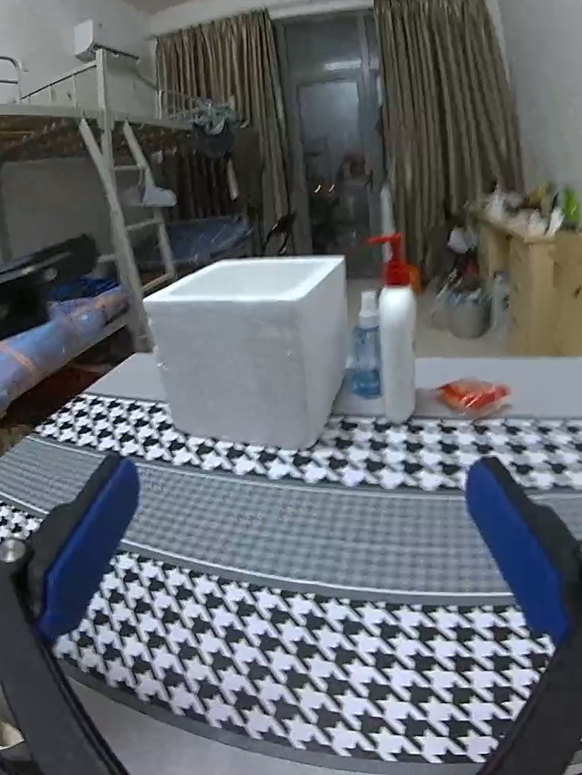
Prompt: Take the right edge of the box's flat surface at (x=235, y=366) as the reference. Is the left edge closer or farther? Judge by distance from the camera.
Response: Farther.

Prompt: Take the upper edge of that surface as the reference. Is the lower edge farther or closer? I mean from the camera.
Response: Farther.

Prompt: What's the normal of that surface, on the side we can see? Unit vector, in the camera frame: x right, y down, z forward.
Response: (-0.32, 0.47, -0.82)

